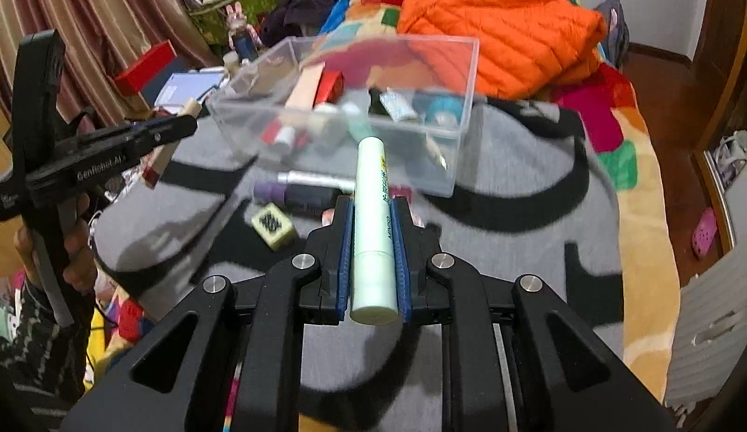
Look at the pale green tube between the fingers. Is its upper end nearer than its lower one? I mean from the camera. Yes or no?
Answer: No
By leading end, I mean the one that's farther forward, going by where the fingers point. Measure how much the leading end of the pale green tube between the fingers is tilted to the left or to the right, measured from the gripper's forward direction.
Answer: 0°
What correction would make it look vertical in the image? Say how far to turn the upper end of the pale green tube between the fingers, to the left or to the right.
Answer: Turn it right by 1°
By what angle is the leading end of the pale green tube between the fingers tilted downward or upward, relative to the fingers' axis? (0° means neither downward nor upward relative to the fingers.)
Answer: Up by 13°
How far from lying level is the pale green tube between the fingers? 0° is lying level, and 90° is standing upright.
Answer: 11°
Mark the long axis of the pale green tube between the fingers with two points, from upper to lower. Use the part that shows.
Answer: (370, 136) and (372, 325)
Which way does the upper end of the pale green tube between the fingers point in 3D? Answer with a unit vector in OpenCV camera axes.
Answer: x=-0.01, y=-0.70, z=0.72
